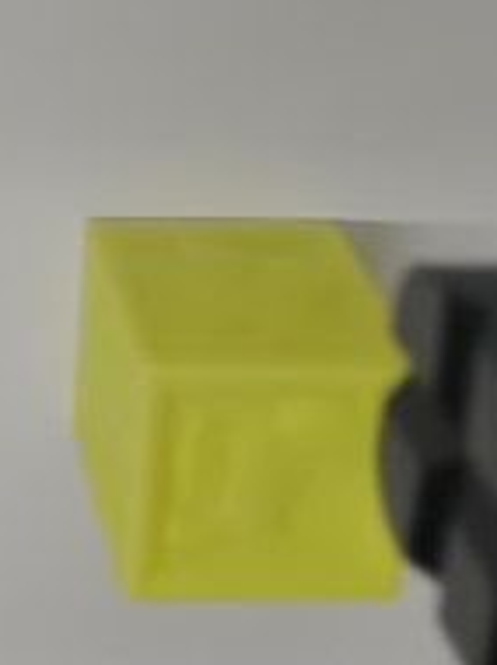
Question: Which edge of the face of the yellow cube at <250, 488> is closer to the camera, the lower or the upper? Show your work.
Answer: Normal (right, down, forward): [0.26, 0.51, -0.82]
Result: upper

